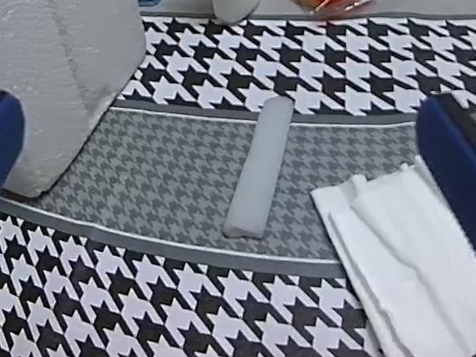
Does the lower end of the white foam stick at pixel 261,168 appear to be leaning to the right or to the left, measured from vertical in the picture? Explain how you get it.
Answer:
Ends: lower 241,240; upper 280,96
Result: Left.
